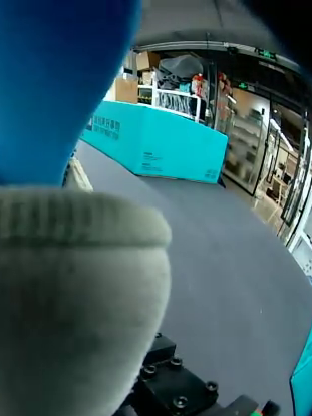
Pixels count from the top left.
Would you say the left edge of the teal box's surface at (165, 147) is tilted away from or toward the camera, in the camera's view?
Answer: toward
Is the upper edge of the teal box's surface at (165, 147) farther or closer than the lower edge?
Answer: closer
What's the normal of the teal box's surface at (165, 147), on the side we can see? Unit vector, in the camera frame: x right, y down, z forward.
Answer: (0.54, 0.53, -0.66)
